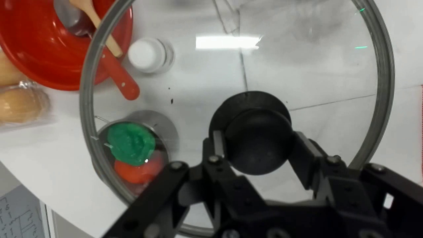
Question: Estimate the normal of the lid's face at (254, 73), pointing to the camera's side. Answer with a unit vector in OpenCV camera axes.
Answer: [-0.11, 0.22, -0.97]

